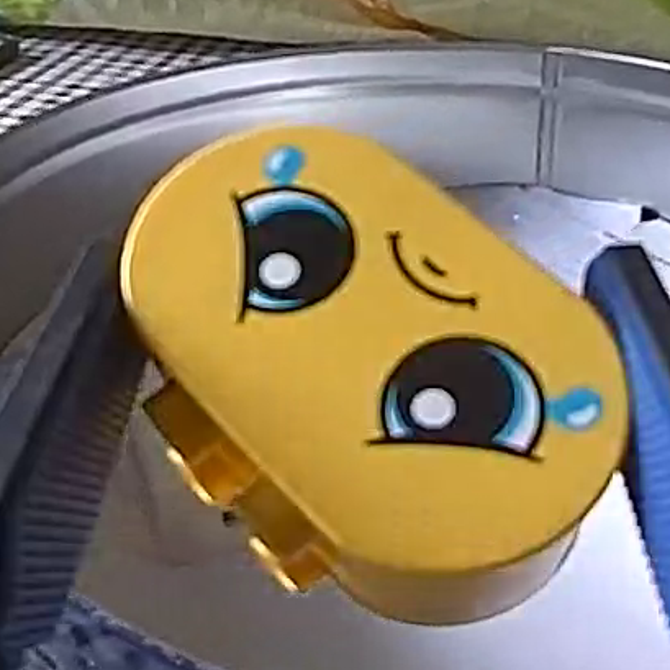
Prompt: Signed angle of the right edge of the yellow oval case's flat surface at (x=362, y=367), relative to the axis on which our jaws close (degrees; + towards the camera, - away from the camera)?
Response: 3

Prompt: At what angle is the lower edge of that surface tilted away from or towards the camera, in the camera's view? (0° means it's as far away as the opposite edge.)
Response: Towards by 23 degrees

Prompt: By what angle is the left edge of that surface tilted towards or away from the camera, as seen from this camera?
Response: Away by 2 degrees

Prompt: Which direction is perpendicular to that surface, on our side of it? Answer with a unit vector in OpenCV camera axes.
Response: [-0.06, -0.43, -0.90]

